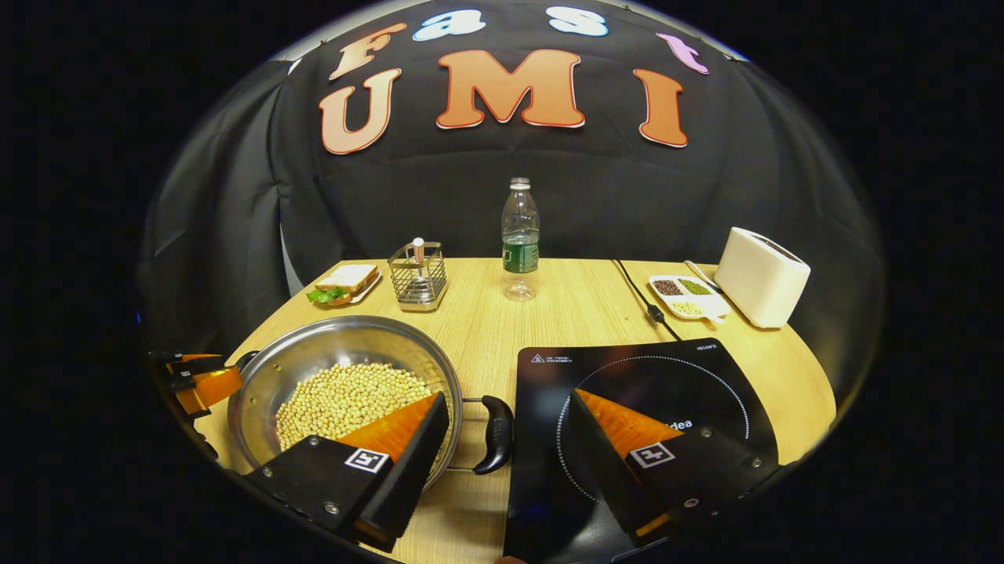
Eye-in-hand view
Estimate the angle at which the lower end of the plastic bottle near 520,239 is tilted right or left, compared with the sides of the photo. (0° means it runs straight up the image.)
left by 1°
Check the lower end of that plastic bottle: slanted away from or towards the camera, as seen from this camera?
away from the camera
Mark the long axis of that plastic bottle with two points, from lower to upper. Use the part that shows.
519,300 and 521,178
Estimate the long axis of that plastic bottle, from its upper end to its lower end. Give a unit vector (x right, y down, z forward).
[0.00, 0.93, 0.38]
